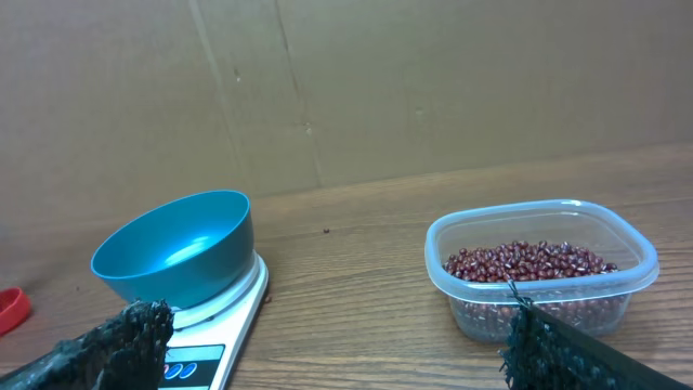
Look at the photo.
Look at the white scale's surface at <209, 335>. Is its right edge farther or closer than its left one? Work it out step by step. Normal (right, down, forward): [-0.17, -0.85, -0.49]
Result: closer
